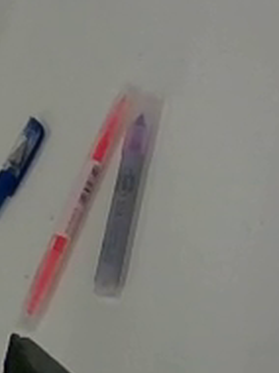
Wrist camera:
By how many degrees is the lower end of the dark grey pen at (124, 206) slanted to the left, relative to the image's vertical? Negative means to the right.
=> 12
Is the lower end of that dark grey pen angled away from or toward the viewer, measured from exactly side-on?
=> Toward.
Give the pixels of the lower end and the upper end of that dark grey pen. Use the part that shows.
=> (105, 296) and (142, 114)
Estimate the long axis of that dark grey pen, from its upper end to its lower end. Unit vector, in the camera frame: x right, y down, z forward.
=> (-0.15, 0.85, -0.50)
